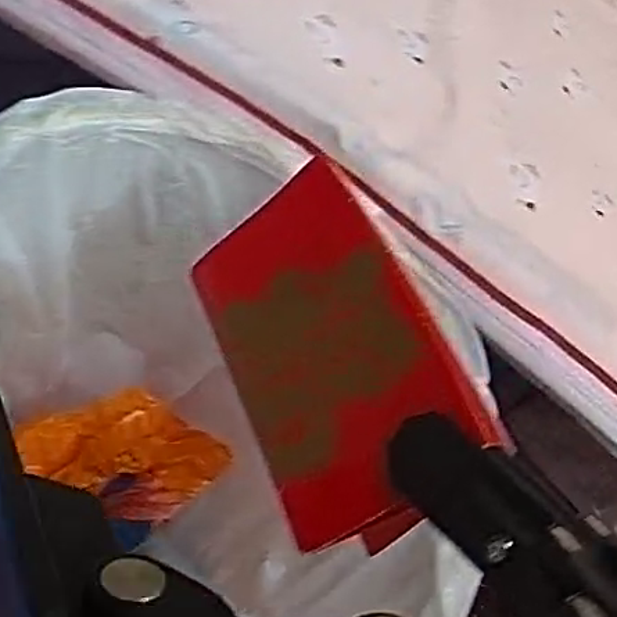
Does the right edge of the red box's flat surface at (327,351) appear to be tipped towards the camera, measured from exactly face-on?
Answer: yes
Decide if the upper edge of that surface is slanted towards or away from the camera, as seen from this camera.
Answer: away from the camera
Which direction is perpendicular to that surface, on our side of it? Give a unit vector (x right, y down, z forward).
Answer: [-0.54, -0.23, -0.81]
